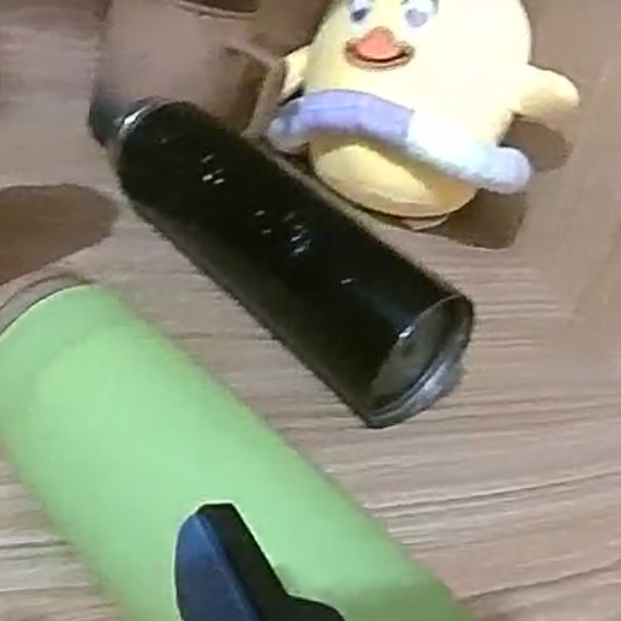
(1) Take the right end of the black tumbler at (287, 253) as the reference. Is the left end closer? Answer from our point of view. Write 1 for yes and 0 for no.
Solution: 0
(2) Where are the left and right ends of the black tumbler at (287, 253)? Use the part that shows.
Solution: (122, 119) and (443, 395)
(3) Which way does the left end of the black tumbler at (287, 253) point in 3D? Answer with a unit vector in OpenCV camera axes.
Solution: (-0.65, -0.58, 0.50)
